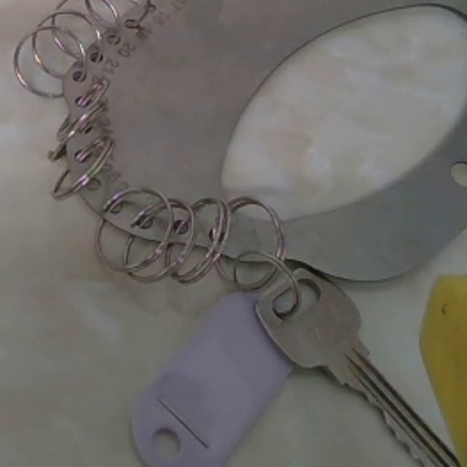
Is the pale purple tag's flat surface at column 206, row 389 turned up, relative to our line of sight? Yes
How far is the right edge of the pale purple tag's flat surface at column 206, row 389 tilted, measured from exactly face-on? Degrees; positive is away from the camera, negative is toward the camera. 9
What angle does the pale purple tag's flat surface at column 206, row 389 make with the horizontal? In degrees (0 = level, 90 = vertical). 0°
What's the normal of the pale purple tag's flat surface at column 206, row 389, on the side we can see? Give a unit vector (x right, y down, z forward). (0.18, -0.46, -0.87)
